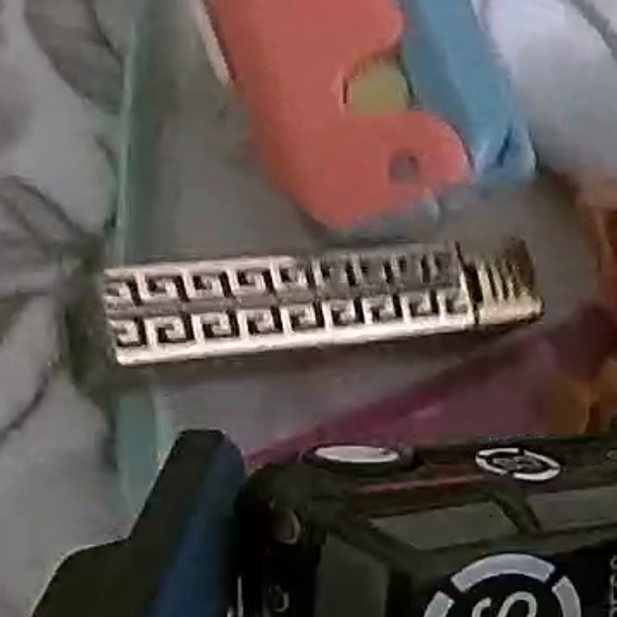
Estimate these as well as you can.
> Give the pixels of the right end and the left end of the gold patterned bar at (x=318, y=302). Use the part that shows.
(x=539, y=278) and (x=97, y=323)
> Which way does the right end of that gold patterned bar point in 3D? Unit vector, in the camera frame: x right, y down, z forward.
x=0.88, y=-0.09, z=0.47
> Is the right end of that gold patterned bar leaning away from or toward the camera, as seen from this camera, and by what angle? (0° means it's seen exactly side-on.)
30° away from the camera.
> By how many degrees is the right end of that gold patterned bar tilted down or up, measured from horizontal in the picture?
6° up.
